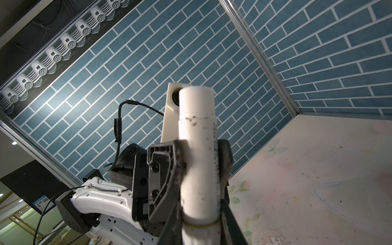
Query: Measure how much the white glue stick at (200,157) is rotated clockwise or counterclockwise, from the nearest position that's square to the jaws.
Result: 2° CCW
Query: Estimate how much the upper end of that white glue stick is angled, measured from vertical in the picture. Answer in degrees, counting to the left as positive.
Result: 2
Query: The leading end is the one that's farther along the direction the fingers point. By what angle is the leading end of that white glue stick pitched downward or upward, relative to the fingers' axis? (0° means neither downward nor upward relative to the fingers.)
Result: 58° up
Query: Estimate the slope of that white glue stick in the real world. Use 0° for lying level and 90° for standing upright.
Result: 48°
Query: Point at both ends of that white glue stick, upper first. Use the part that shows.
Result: (198,86) and (203,244)
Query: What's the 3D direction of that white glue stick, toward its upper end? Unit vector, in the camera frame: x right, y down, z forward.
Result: [-0.03, -0.99, 0.13]
